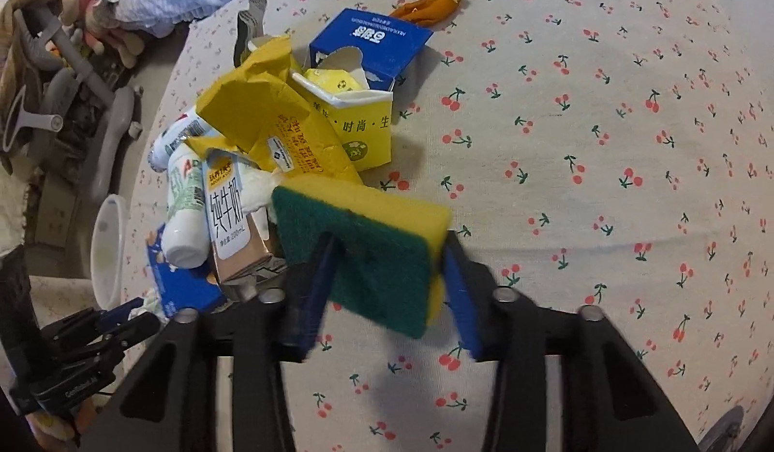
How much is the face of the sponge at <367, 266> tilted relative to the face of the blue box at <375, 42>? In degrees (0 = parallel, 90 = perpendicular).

41 degrees

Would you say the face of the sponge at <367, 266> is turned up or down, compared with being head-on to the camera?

down

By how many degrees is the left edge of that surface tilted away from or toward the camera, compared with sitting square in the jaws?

away from the camera by 27 degrees

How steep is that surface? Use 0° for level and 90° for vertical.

41 degrees

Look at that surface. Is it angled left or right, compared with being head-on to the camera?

left

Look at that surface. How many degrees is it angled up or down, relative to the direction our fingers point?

down by 7 degrees

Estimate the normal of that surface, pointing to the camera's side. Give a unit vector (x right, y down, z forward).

[-0.46, 0.49, -0.74]

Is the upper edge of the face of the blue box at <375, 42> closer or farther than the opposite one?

farther

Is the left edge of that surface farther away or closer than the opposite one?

farther away

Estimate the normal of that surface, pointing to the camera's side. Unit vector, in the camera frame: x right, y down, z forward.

[-0.30, -0.16, -0.94]

